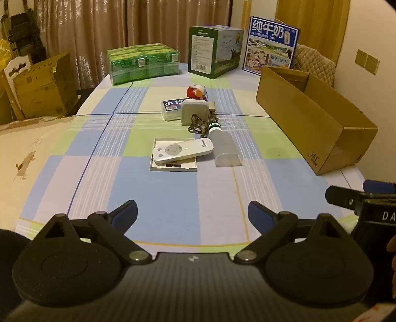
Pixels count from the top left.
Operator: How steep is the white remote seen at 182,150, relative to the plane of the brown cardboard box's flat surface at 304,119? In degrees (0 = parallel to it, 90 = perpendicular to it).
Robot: 86 degrees
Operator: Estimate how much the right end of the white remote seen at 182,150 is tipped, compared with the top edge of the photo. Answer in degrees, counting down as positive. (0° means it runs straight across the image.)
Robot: -12
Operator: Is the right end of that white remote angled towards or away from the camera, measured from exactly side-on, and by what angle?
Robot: away by 7 degrees
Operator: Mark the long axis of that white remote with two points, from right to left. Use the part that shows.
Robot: 213,144 and 152,156
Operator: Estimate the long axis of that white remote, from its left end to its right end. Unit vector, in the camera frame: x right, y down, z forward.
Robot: (0.96, -0.21, 0.18)
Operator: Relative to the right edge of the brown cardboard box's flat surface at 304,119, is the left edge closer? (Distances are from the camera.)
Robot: nope
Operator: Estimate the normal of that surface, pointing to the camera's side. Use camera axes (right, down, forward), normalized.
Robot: (-0.98, 0.14, -0.16)
